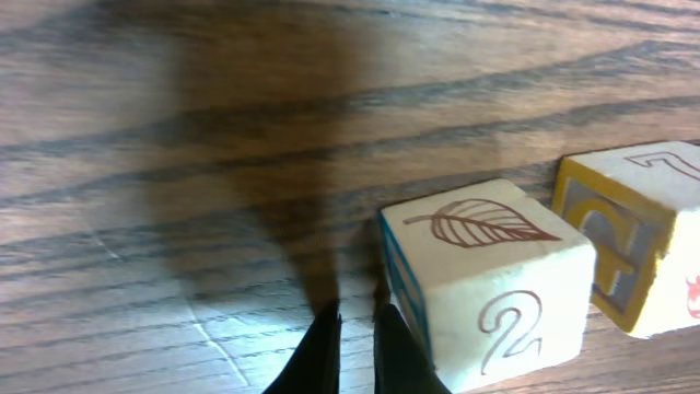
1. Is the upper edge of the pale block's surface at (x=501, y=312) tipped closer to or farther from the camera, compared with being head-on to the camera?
Closer.
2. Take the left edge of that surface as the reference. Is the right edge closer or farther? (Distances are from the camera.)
Farther.
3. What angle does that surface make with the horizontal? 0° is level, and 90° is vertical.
5 degrees.
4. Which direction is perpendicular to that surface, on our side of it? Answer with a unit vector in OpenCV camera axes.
(0.14, 0.36, -0.92)
